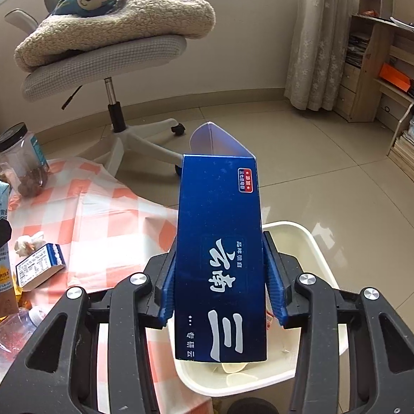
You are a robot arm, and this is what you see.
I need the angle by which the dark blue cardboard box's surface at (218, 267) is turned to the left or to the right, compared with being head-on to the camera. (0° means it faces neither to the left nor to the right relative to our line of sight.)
3° to the right

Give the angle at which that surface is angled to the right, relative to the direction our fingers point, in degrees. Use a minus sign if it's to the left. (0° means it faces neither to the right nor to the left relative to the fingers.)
6

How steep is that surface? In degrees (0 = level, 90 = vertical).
21°

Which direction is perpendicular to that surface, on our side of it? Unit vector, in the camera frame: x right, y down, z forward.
(0.00, -0.35, -0.94)

